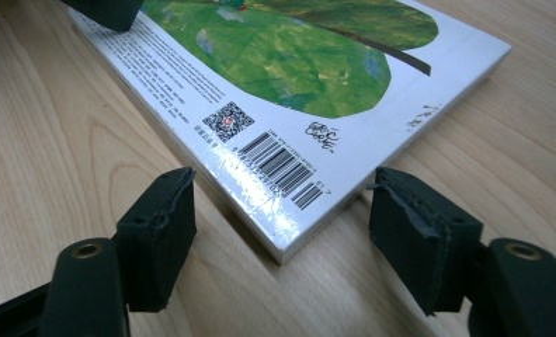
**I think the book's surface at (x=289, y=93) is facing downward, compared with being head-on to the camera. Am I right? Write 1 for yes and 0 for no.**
0

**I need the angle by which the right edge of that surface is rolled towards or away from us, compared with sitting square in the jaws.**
6 degrees towards us

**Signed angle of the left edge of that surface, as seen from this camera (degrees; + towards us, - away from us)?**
0

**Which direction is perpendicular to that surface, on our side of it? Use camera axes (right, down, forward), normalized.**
x=-0.03, y=-0.49, z=-0.87

